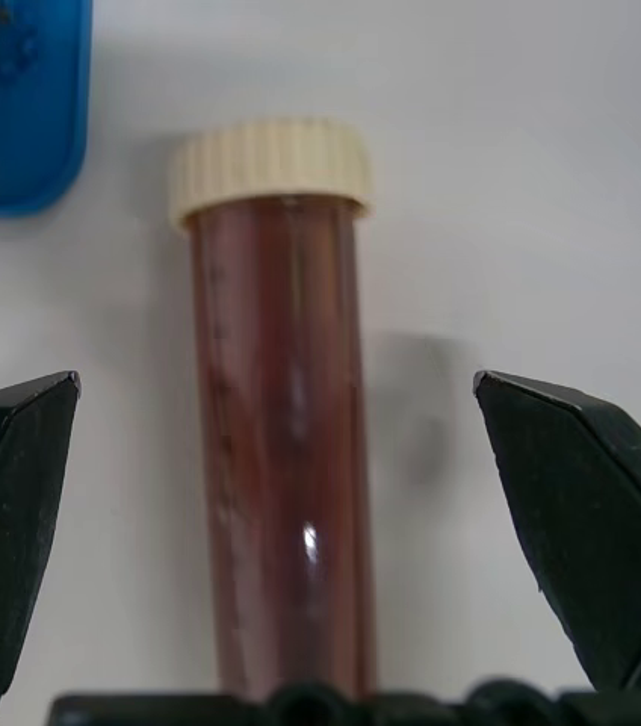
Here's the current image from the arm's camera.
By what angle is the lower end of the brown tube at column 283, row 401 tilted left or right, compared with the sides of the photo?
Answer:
3° right
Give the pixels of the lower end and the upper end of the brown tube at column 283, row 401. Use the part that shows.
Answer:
column 298, row 699 and column 268, row 119
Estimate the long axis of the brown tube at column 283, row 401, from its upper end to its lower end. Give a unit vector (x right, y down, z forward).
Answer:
x=0.05, y=1.00, z=0.00
